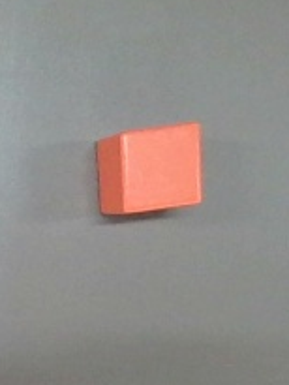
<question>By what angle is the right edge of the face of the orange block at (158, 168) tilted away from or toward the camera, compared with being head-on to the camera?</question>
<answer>Away from the camera by 22°</answer>
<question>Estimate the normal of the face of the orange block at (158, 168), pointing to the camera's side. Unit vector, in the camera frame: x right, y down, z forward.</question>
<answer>(0.37, 0.01, -0.93)</answer>
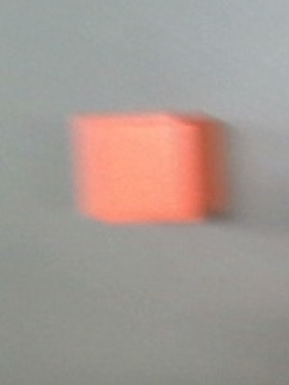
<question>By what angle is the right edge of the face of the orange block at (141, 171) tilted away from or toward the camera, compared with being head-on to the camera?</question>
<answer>Toward the camera by 22°</answer>
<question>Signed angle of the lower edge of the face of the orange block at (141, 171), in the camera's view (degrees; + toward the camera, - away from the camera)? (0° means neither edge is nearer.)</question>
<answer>-7</answer>
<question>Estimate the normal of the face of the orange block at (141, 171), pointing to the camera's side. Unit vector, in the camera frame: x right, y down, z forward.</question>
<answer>(-0.36, 0.14, -0.92)</answer>
